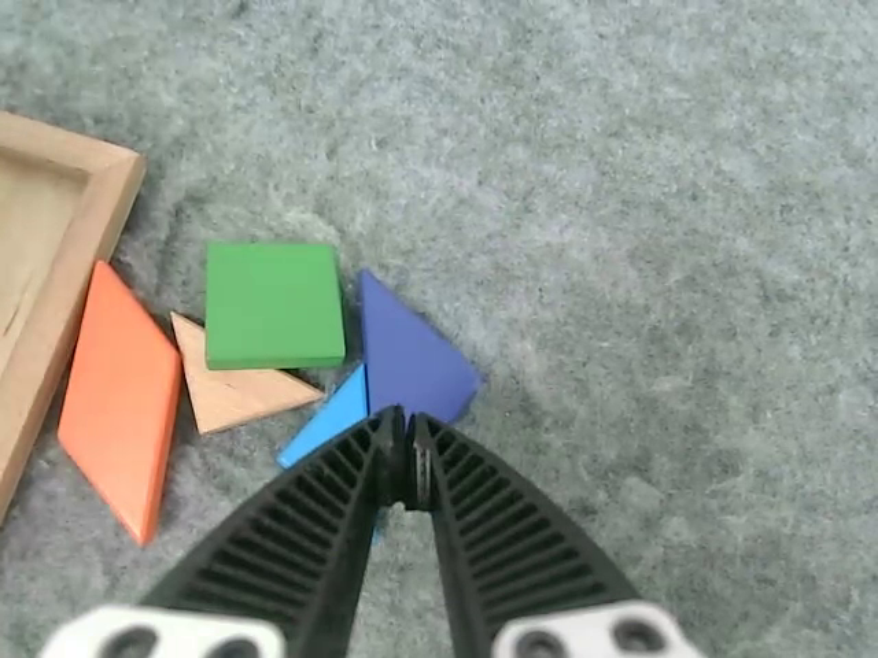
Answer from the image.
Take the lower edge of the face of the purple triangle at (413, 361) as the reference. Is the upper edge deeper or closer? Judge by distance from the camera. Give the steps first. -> Normal (right, down, forward): x=0.18, y=-0.26, z=-0.95
Result: Deeper
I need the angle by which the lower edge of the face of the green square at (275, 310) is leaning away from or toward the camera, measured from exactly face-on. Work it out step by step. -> Normal (right, down, forward): x=0.21, y=-0.36, z=-0.91
Result: 23° toward
